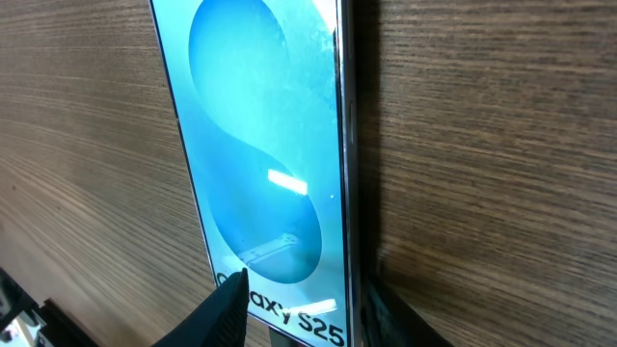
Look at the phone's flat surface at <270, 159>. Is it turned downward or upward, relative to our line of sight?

down

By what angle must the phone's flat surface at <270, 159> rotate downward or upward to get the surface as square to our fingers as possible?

turn it down by 1°

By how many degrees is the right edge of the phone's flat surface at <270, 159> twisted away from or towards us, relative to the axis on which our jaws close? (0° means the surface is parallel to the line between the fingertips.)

towards by 33°

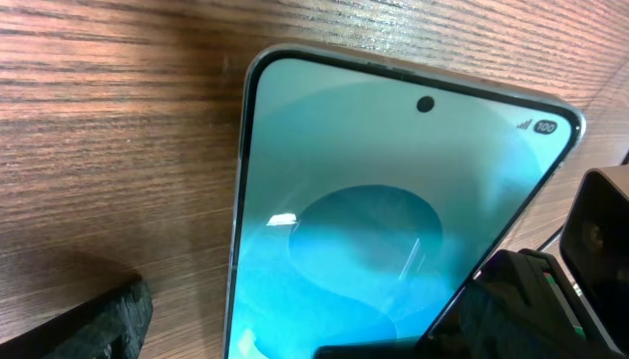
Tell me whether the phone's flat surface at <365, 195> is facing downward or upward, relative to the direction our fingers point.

down

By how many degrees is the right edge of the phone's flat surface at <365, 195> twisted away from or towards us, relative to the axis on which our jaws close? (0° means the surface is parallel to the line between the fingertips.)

away by 4°

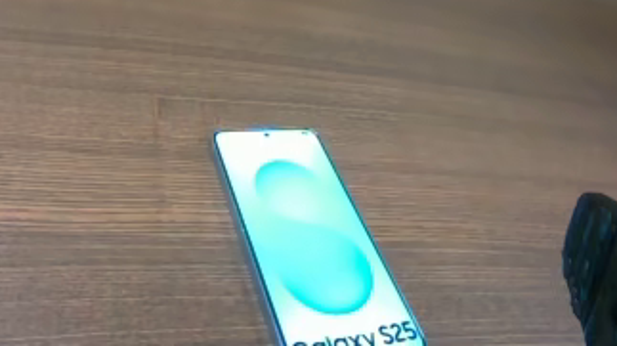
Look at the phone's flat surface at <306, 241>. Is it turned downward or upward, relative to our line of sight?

up

